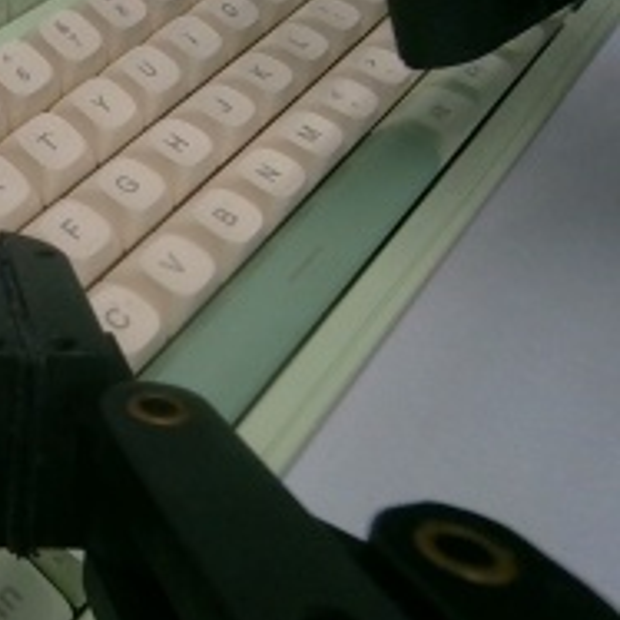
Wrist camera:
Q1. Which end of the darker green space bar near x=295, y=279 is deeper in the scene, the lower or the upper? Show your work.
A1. Ends: lower x=179, y=410; upper x=425, y=131
Axis, upper to lower (right, down, forward): [-0.44, 0.59, -0.68]
Result: upper

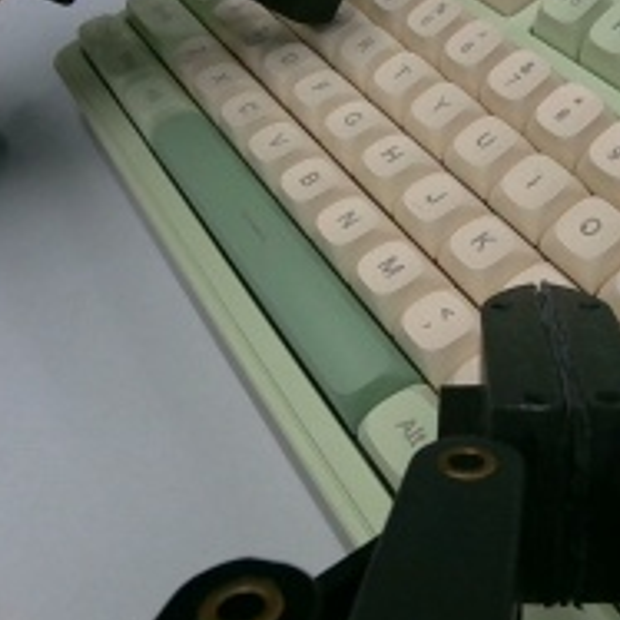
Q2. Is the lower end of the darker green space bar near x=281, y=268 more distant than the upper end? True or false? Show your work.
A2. Ends: lower x=387, y=405; upper x=165, y=119
Axis, upper to lower (right, down, forward): [0.46, 0.61, -0.64]
Result: false

